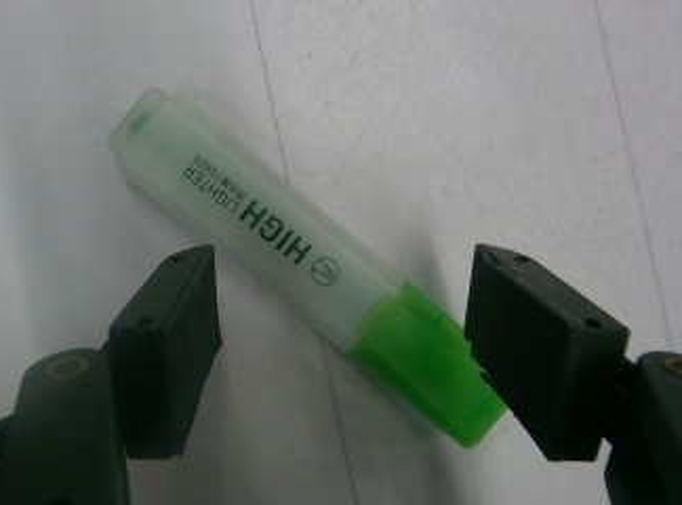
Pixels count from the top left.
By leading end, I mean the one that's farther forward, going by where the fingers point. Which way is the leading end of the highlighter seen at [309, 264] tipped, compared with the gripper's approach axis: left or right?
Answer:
Left.
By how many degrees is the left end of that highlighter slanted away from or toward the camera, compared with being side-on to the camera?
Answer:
5° away from the camera.
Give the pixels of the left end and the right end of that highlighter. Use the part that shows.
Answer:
[129, 110] and [494, 422]
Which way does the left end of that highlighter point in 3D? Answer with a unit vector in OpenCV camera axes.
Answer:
[-0.76, -0.65, 0.03]
